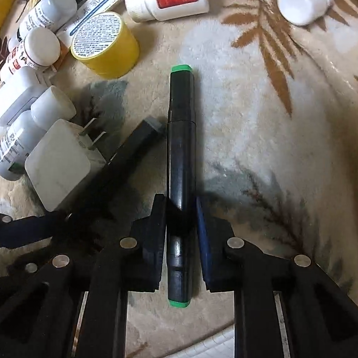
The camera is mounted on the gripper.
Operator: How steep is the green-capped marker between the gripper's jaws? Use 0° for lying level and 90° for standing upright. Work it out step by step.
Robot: Ends: upper (181, 64); lower (179, 307)
Axis, lower to upper (right, down, forward): x=0.01, y=-1.00, z=0.00
Up: x=-0.21, y=-0.01, z=-0.98
Result: 0°
